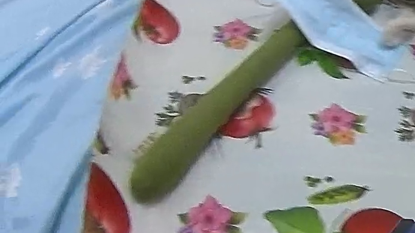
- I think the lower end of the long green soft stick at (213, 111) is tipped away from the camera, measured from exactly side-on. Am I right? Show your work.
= Ends: lower (135, 199); upper (300, 30)
Axis, upper to lower (right, down, forward): [-0.62, 0.58, -0.53]
Result: No
